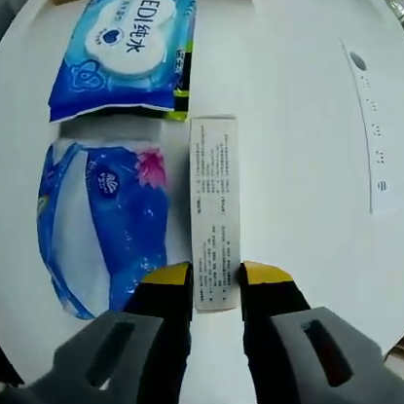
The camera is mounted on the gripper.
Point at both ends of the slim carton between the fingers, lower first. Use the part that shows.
(x=215, y=313) and (x=215, y=115)

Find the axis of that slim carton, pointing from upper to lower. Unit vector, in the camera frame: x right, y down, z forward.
(0.00, 1.00, -0.01)

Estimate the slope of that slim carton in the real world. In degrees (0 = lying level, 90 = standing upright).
3°

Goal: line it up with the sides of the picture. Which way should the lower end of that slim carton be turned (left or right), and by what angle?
0°

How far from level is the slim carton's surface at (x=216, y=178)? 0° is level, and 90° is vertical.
7°

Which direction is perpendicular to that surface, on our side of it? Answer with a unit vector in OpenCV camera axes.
(0.04, 0.06, -1.00)

